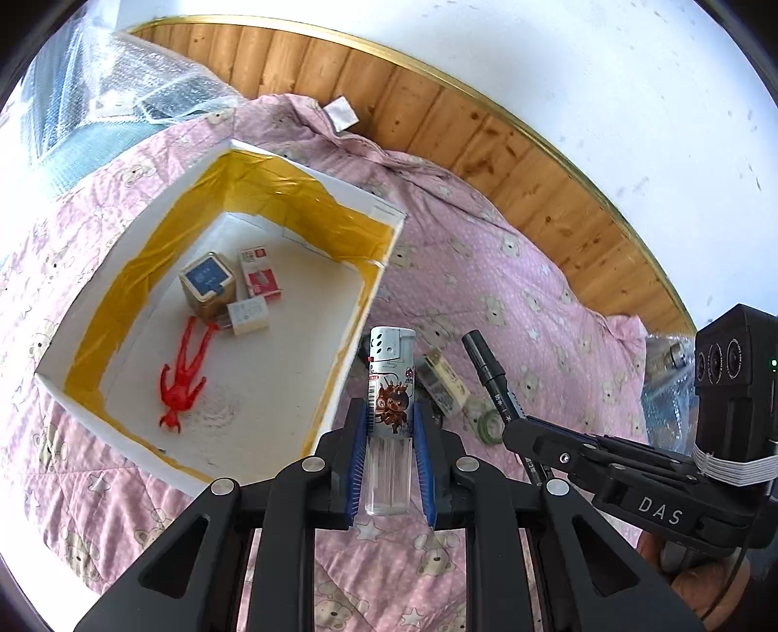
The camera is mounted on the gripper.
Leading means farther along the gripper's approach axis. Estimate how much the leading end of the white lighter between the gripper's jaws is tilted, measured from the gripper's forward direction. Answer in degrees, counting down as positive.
-63
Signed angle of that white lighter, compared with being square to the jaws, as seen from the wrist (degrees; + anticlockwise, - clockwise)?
0
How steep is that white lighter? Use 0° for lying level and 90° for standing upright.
15 degrees
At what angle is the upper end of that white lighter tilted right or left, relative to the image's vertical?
0 degrees
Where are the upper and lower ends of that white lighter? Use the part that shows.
[391, 326] and [390, 515]
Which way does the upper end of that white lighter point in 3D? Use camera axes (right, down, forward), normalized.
[0.00, -0.97, 0.25]
